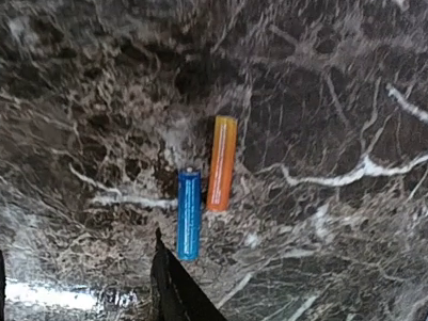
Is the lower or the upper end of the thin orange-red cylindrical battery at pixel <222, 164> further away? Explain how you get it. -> Ends: lower <216, 211>; upper <227, 116>
Axis, upper to lower (right, down, forward): x=-0.10, y=0.98, z=0.18
Result: Lower
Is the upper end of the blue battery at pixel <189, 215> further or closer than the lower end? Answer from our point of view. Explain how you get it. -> Ends: upper <188, 170>; lower <188, 259>
Axis, lower to upper (right, down, forward): x=-0.02, y=-0.97, z=-0.23
Result: Closer
